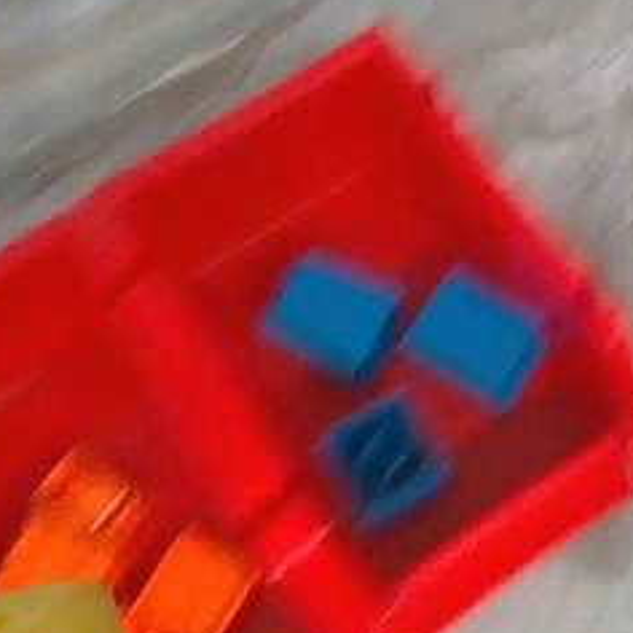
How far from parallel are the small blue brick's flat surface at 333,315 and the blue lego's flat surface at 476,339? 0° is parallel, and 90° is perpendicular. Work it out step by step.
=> Normal (right, down, forward): (-0.18, -0.29, -0.94)
Other normal: (-0.17, -0.26, -0.95)
Result: 2 degrees
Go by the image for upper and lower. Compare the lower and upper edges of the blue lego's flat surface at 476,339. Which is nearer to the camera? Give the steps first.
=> Normal (right, down, forward): (-0.17, -0.26, -0.95)
Result: lower
